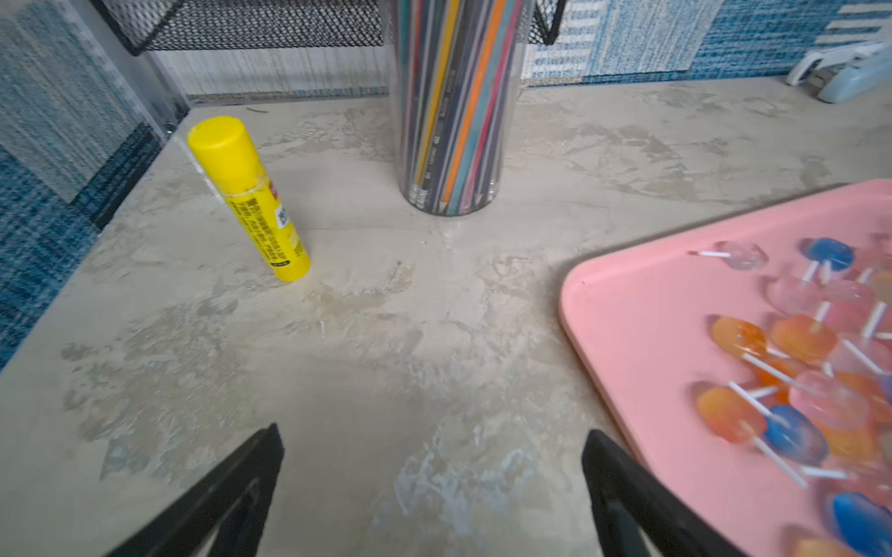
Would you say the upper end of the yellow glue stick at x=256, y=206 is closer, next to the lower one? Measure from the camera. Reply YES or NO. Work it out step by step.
Ends: upper x=206, y=120; lower x=299, y=279
Axis, lower to upper (right, down, forward): (0.00, -0.59, -0.81)
Result: YES
